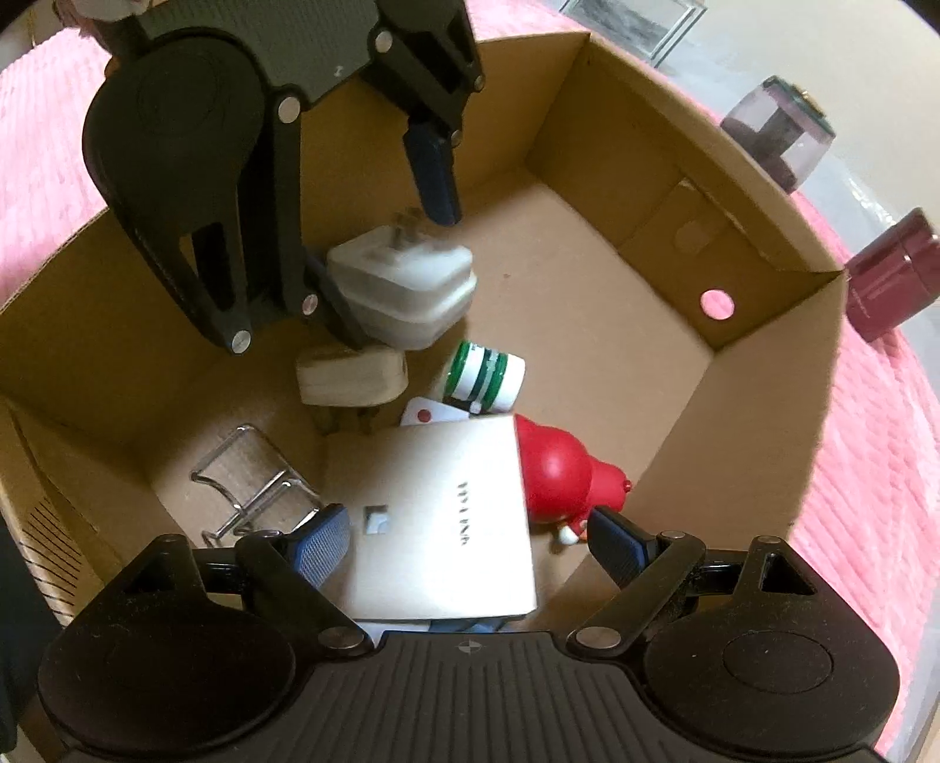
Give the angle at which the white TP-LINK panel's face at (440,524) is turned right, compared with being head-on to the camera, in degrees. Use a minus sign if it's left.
-12
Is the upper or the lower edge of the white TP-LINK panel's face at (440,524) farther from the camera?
The upper edge
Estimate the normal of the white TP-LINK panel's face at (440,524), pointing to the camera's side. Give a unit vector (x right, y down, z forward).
x=-0.14, y=-0.50, z=-0.86
